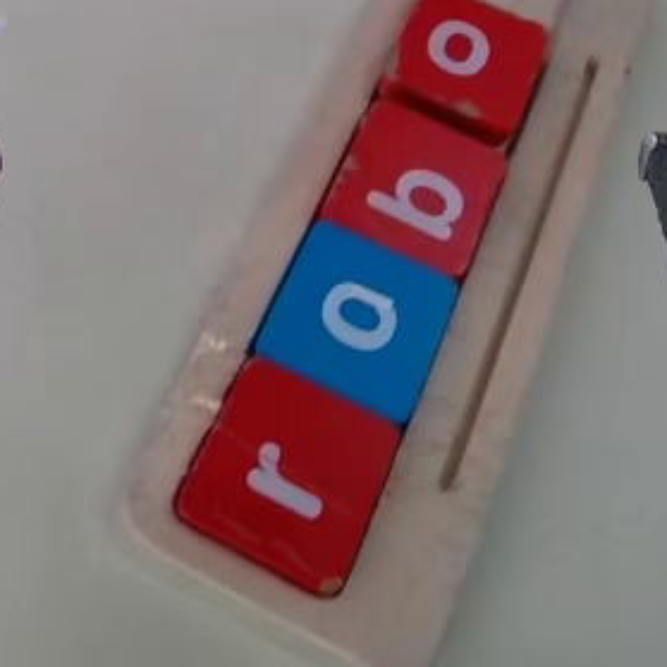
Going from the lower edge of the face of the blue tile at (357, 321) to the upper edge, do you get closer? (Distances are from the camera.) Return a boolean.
False
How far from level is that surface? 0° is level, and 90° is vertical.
2 deg
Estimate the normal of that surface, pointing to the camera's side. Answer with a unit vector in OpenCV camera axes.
[0.17, -0.30, -0.94]
